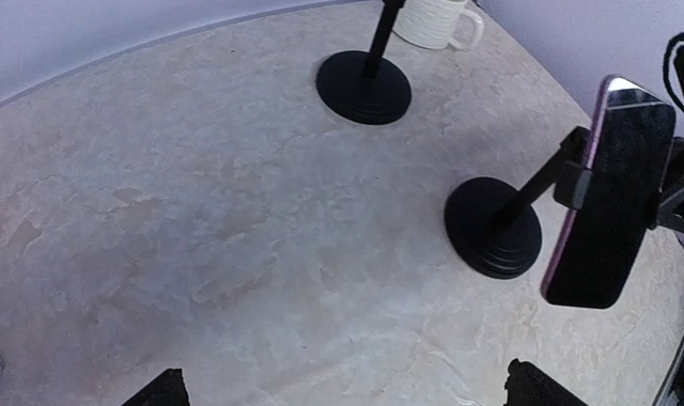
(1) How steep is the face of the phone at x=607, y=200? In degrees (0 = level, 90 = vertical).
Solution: 47 deg
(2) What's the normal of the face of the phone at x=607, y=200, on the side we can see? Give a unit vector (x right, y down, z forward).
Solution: [0.01, 0.27, -0.96]
